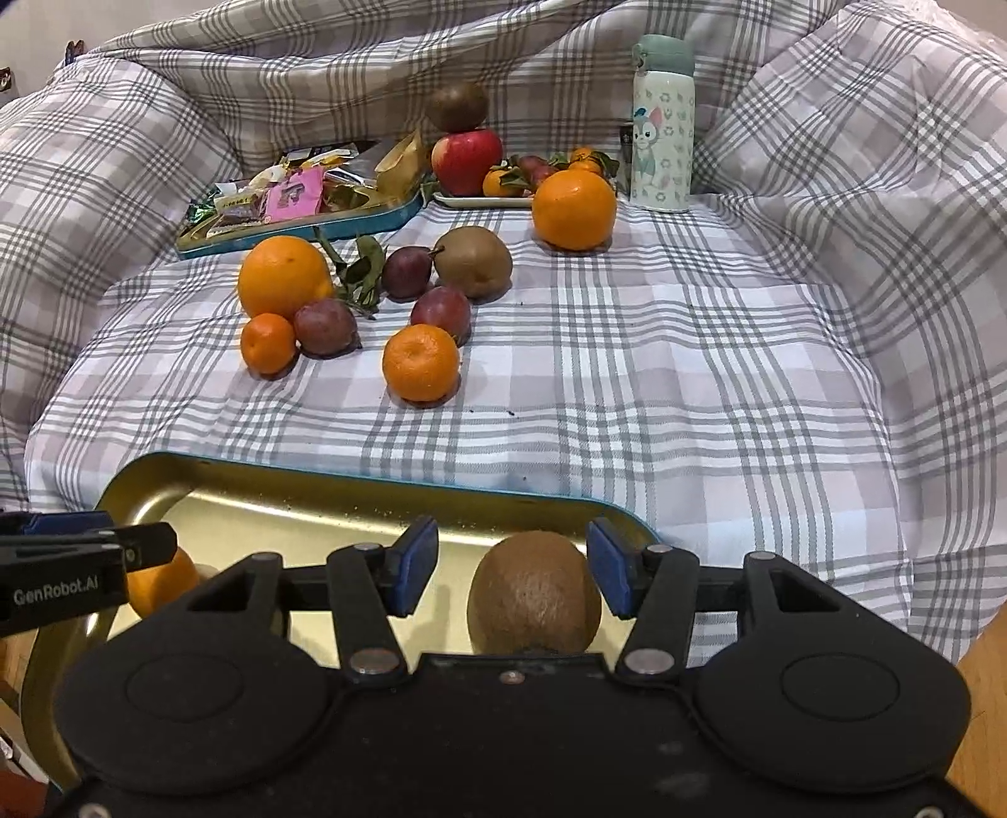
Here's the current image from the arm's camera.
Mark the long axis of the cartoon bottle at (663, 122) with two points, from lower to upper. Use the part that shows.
(659, 210) and (663, 35)
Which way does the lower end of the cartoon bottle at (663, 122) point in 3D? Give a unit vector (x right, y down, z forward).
x=0.05, y=0.82, z=0.56
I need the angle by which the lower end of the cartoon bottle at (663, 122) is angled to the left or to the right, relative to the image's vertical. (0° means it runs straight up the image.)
1° left
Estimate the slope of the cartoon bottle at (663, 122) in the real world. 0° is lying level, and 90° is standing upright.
78°
